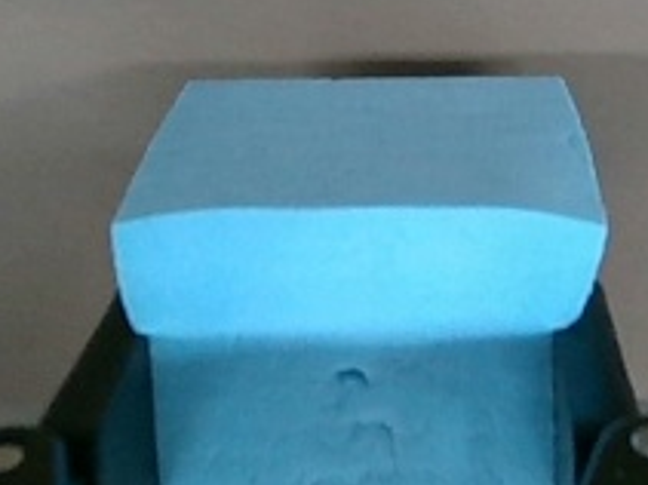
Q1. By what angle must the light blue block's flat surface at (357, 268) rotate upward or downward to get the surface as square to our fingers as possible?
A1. turn it 1° upward

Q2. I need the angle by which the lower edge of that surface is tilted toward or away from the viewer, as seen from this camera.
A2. 25° away from the viewer

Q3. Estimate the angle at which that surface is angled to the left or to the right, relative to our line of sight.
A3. 4° to the left

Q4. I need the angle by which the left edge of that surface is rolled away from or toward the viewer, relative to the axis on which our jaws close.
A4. 0°

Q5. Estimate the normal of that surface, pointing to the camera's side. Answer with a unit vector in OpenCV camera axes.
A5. x=-0.09, y=0.40, z=-0.91

